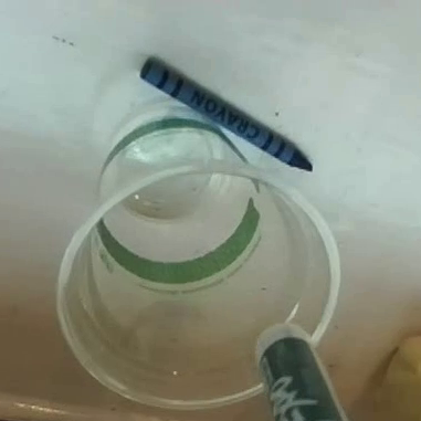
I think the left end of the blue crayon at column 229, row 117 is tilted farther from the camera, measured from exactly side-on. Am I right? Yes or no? No
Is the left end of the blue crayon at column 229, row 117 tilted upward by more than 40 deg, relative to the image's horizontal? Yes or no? No
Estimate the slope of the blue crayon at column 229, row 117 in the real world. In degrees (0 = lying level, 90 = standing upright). 0 deg
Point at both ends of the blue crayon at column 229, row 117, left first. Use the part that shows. column 143, row 65 and column 313, row 168
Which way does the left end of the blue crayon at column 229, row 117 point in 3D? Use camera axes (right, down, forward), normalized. x=-0.83, y=-0.43, z=-0.36
